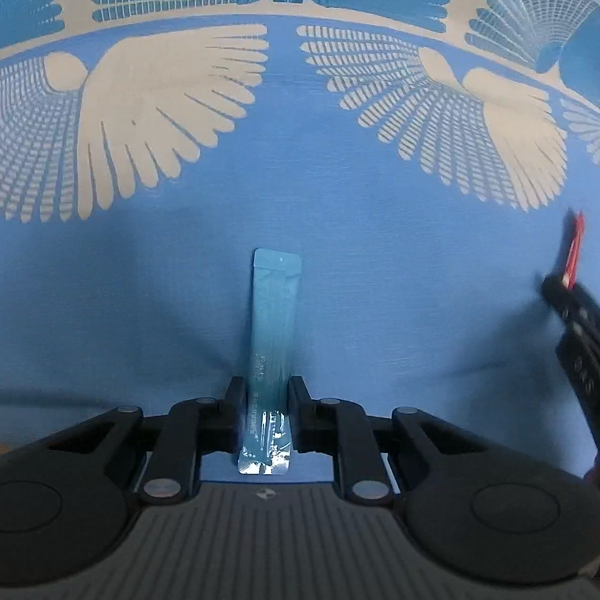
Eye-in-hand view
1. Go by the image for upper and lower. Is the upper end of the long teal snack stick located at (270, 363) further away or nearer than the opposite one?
further away
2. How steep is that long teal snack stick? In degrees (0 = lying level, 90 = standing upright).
14°
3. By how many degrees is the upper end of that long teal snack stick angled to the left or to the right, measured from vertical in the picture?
right by 4°
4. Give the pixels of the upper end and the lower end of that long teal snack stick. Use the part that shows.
(277, 249) and (262, 475)
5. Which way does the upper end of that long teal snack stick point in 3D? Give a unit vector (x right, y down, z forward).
[0.03, -0.90, 0.43]
